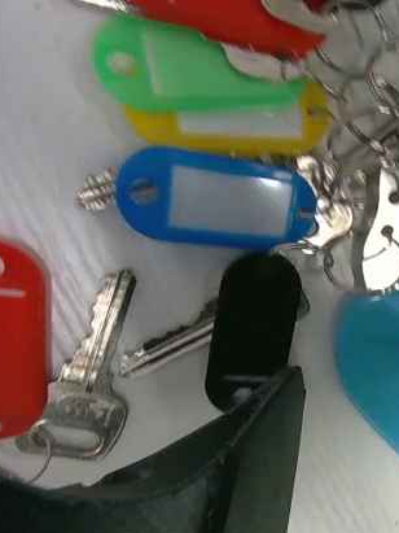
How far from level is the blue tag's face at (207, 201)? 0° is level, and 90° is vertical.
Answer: 5 degrees
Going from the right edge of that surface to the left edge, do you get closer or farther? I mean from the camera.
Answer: closer
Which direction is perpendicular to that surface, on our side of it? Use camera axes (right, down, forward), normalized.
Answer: (0.12, 0.17, -0.98)
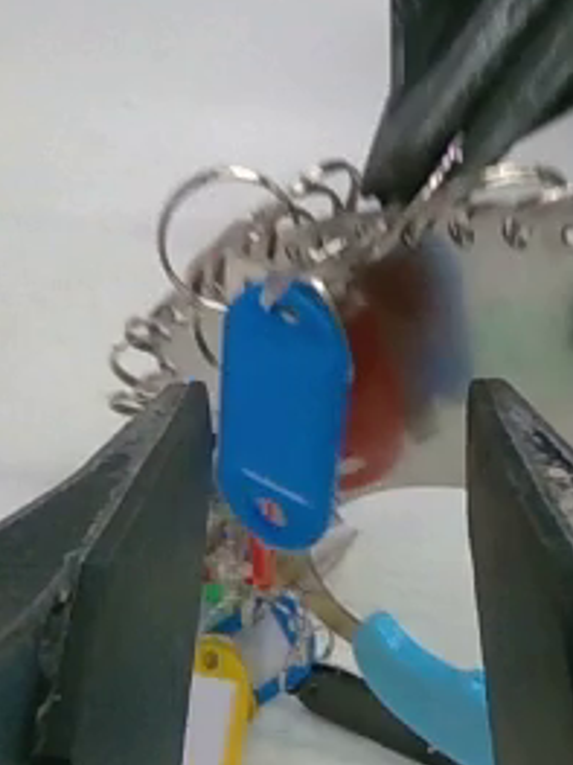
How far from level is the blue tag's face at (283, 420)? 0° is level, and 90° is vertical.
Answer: 64 degrees
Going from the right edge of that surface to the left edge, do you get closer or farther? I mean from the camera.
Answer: farther
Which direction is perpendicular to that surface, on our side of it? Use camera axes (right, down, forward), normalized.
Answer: (-0.36, 0.34, -0.87)
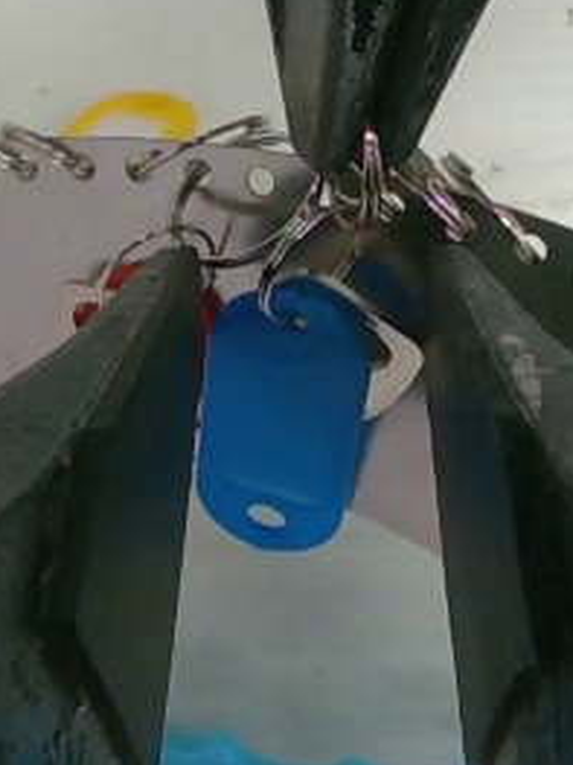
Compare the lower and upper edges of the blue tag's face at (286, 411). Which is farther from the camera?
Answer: lower
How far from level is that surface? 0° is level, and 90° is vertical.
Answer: 36 degrees
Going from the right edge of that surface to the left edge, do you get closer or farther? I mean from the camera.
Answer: farther
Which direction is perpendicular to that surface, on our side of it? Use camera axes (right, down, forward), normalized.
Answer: (-0.20, 0.42, -0.89)
